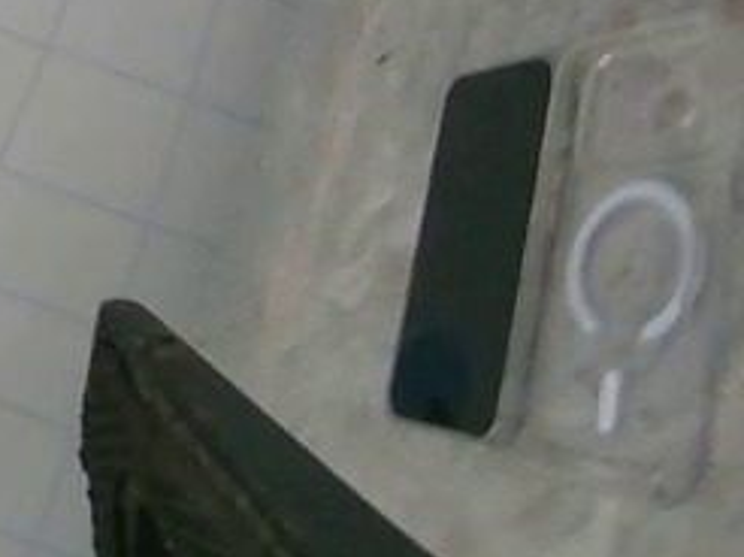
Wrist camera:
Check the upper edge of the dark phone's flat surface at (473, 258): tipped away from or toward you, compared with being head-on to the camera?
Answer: Away from me
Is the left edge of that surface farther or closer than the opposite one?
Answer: Farther
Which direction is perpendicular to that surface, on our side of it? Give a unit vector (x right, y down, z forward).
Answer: x=-0.83, y=-0.28, z=-0.49
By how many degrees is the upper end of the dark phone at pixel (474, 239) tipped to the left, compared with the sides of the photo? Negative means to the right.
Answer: -9
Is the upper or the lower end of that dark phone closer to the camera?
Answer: The lower end
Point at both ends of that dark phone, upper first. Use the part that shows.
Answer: (504, 54) and (443, 430)
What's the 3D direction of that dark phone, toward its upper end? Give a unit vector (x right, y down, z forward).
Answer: x=0.22, y=-0.96, z=0.18
